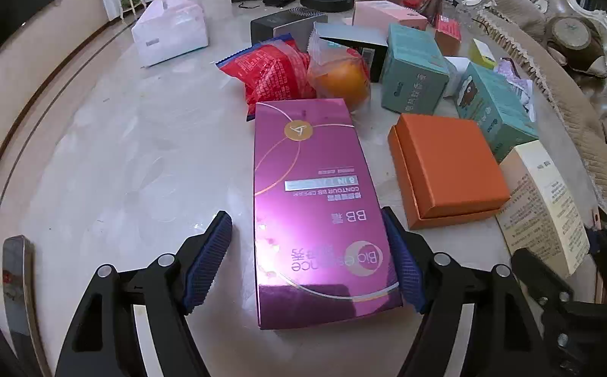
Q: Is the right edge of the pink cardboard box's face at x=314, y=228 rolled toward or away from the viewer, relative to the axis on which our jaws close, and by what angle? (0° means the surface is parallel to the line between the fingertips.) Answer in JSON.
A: {"direction": "away", "degrees": 1}
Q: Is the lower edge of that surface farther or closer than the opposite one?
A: Closer
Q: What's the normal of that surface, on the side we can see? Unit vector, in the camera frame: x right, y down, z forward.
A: (0.03, -0.49, -0.87)
